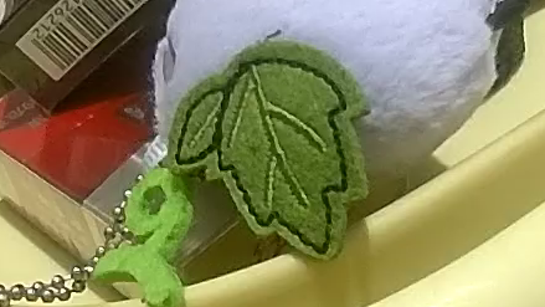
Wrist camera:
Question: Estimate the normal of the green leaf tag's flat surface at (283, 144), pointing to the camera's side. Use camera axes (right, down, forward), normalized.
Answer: [-0.32, -0.19, -0.93]

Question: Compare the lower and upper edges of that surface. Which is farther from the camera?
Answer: the upper edge

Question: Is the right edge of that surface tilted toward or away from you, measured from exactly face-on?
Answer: toward

